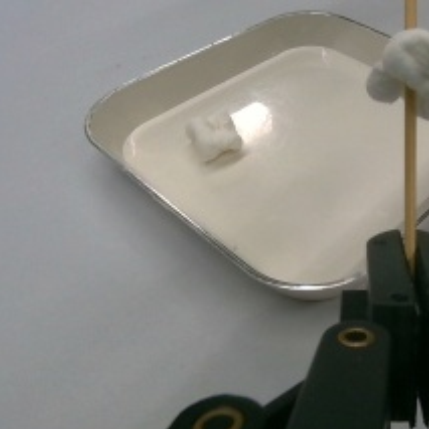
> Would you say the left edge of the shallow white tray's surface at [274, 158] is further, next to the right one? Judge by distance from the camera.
yes
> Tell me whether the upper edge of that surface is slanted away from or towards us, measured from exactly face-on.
away from us
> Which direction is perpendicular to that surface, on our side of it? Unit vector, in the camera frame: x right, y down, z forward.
[-0.21, -0.66, -0.72]
